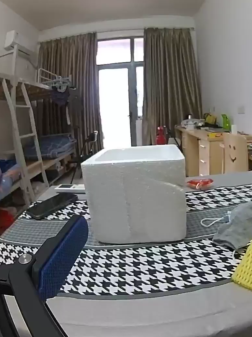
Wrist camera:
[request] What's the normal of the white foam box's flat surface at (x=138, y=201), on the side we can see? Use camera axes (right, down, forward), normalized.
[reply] x=-0.14, y=0.26, z=-0.96
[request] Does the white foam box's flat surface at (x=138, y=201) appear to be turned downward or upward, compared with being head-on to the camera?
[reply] Down
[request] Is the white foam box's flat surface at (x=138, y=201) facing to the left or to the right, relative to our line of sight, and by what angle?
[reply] Left by 5°
